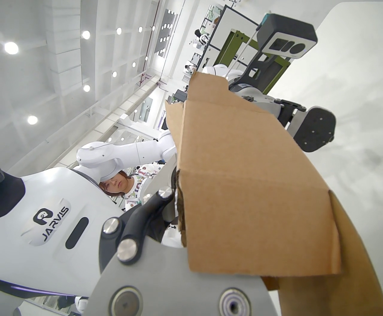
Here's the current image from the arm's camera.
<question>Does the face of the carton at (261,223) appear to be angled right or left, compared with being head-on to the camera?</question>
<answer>right</answer>
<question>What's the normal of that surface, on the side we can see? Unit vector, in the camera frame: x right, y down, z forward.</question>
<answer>[0.08, -0.32, -0.94]</answer>
